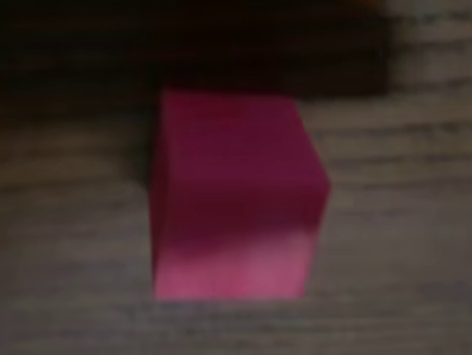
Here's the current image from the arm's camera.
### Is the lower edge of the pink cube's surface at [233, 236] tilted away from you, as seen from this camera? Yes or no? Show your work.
Normal (right, down, forward): (0.14, 0.62, -0.77)
Result: Yes.

